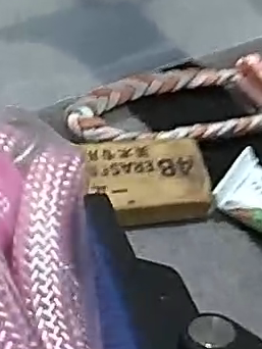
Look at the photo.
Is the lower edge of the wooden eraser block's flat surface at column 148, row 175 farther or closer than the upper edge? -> Closer.
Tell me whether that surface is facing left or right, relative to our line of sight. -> Right.
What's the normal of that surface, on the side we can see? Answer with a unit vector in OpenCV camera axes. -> [0.19, -0.59, -0.78]
